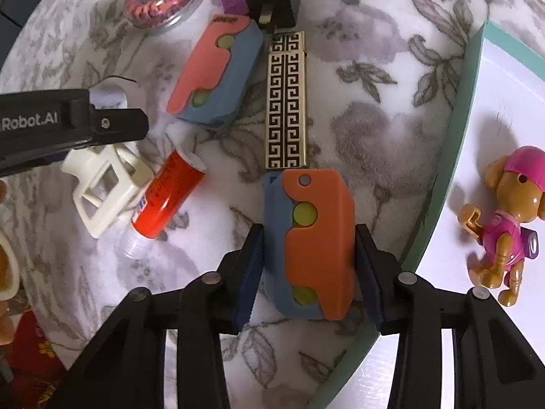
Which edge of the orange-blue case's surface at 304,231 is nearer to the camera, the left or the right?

the right edge

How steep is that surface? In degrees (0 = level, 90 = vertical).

5 degrees

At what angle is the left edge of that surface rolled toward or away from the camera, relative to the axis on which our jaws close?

8 degrees away from the camera

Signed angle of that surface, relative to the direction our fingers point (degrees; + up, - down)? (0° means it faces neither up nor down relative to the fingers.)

27

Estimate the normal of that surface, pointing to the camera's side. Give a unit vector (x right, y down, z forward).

x=-0.26, y=-0.06, z=-0.96

